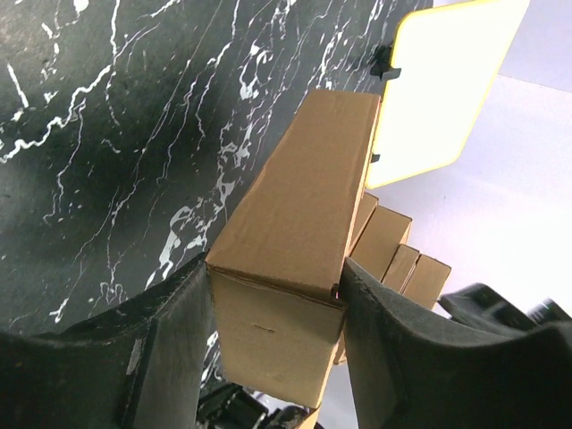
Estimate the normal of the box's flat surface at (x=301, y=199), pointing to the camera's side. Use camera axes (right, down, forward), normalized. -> x=0.02, y=-0.74, z=-0.67
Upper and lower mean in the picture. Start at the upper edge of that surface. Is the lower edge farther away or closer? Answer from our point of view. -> closer
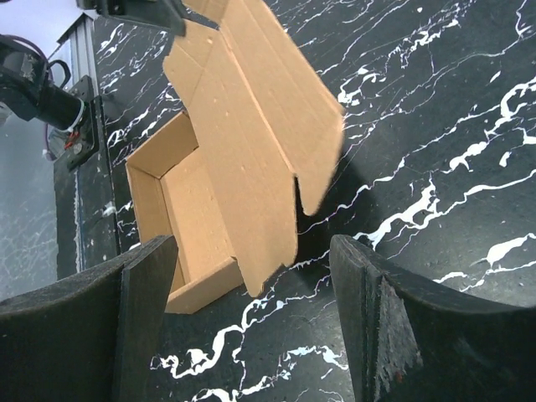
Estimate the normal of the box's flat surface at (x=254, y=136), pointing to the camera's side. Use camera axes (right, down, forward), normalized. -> x=-0.86, y=0.01, z=-0.51
